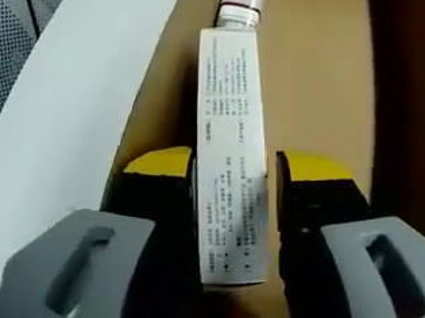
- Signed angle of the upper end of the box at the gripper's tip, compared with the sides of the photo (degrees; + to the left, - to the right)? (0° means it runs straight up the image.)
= 1
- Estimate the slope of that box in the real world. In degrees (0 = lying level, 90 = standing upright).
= 4°
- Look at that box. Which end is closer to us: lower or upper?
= the lower end
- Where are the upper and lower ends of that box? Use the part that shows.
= [230, 28] and [233, 285]
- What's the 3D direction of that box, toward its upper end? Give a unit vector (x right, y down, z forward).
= (0.02, -0.98, 0.22)
